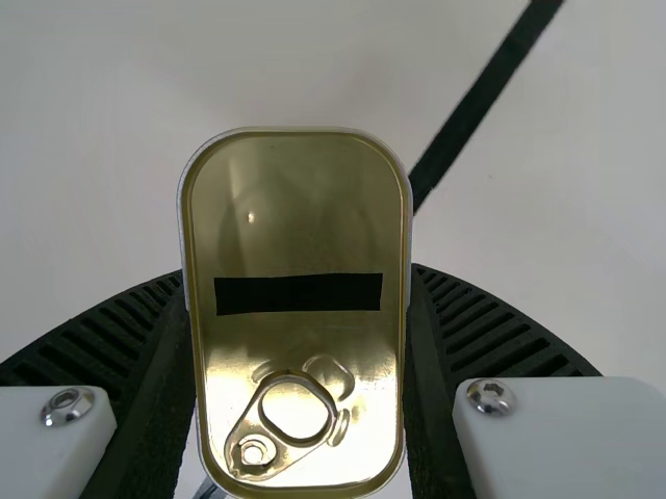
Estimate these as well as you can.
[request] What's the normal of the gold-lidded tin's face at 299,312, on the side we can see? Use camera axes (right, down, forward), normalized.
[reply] (0.04, 0.10, -0.99)
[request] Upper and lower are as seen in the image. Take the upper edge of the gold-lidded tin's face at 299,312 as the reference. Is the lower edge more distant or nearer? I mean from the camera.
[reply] More distant
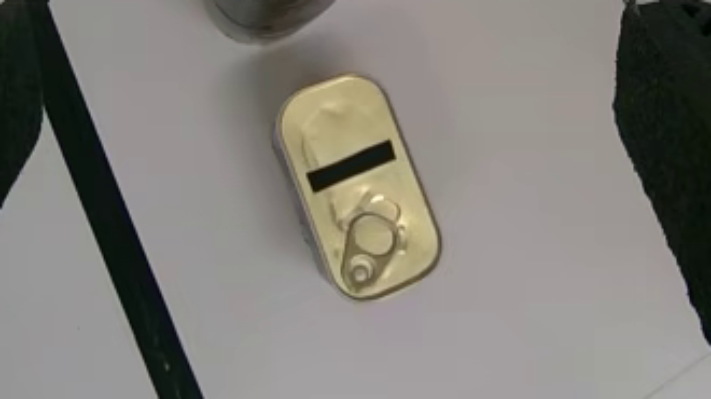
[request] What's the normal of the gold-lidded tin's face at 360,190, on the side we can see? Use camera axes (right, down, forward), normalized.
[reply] (0.19, -0.04, -0.98)
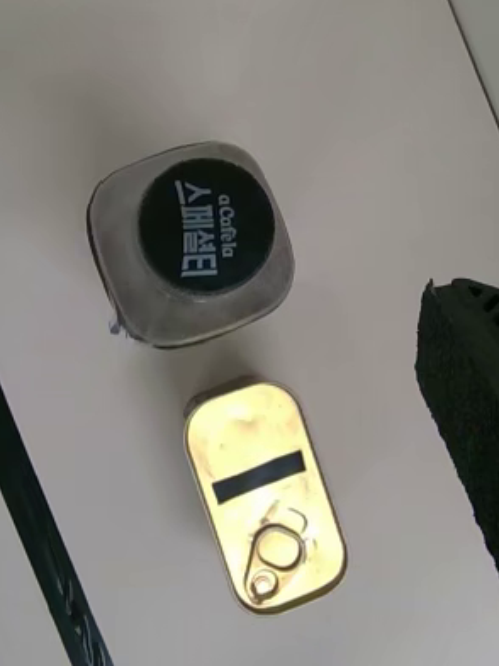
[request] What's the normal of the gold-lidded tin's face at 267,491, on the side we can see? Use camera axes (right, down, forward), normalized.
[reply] (0.15, 0.05, -0.99)
